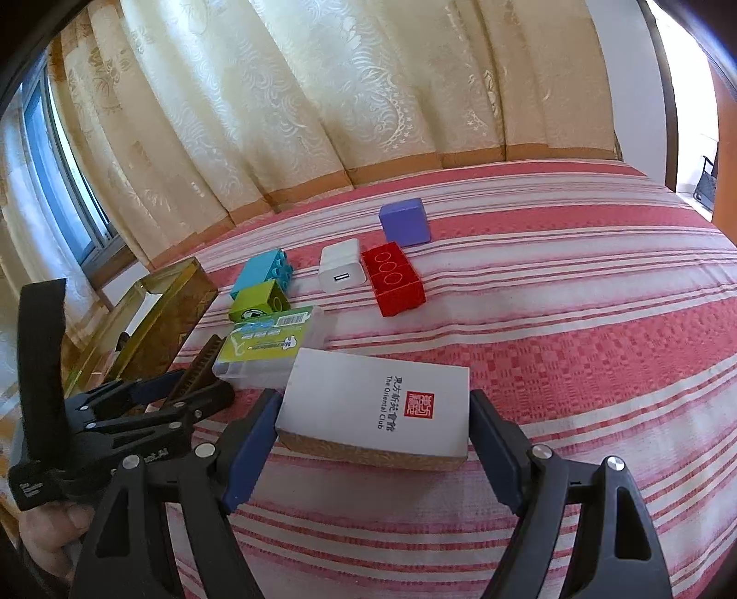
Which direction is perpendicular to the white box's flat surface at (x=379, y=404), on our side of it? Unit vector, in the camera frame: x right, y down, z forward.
x=-0.05, y=-0.69, z=-0.72
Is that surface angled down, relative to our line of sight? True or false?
False.
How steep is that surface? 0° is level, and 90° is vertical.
15°.
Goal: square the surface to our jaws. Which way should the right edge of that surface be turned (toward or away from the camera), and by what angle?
Turn it 3° away from the camera.
